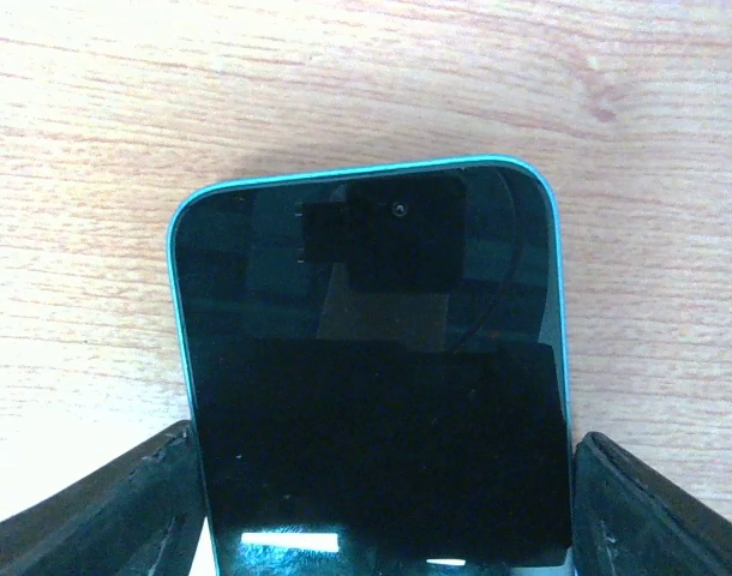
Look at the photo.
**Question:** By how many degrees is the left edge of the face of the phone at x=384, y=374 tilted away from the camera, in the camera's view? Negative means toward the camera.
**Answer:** 0

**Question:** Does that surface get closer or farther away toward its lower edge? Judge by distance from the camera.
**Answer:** farther away

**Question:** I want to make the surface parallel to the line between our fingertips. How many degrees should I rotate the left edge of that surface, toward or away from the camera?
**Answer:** turn it away from the camera by 1°

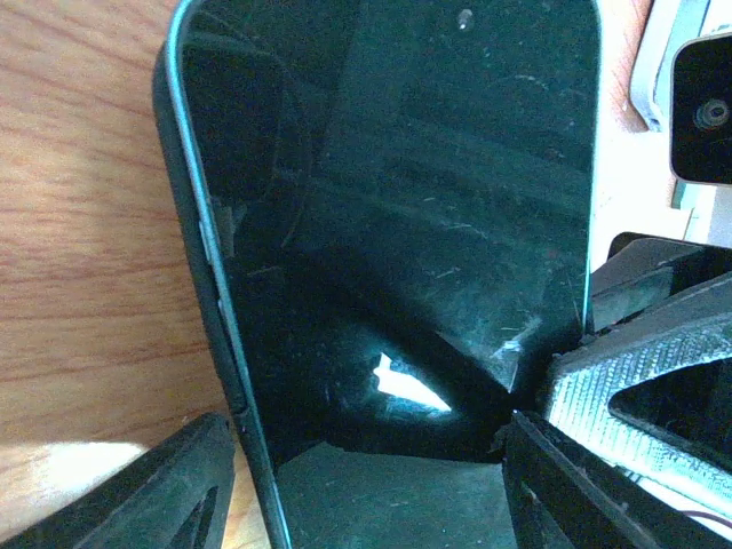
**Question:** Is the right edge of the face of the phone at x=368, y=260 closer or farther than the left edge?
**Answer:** farther

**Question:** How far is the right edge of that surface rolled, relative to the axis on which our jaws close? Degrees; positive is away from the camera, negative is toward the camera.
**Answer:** 15

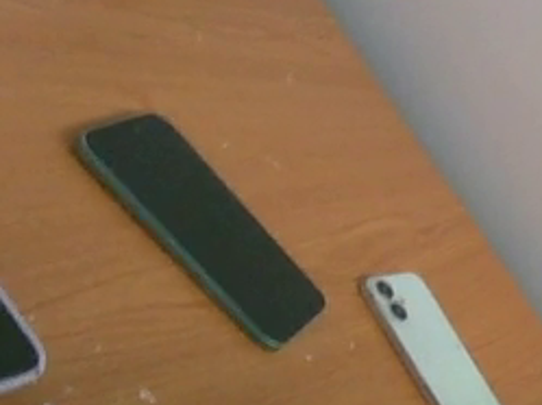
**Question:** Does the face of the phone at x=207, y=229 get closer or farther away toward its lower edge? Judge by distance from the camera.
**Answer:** closer

